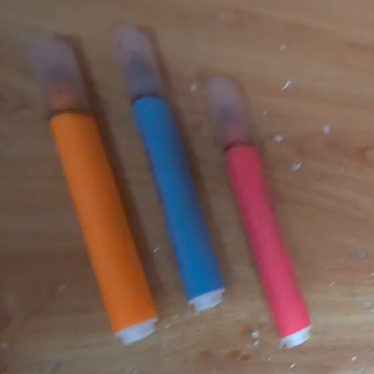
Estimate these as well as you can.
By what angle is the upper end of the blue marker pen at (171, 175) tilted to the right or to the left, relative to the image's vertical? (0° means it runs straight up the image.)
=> to the left by 17 degrees
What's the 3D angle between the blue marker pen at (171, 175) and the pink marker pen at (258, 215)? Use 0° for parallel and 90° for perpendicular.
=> 3 degrees
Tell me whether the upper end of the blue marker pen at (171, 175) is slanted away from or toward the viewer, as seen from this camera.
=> away from the viewer
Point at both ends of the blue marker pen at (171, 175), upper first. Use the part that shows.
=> (125, 26) and (212, 307)
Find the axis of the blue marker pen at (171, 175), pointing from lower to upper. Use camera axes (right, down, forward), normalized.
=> (-0.25, -0.93, 0.28)
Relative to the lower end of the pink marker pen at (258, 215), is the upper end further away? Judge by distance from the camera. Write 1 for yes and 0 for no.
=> 1
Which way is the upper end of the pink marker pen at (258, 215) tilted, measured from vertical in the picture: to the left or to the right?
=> to the left
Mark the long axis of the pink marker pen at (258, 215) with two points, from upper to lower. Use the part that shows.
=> (215, 76) and (299, 344)
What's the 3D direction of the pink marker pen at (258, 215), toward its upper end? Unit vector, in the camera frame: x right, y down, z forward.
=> (-0.23, -0.92, 0.32)
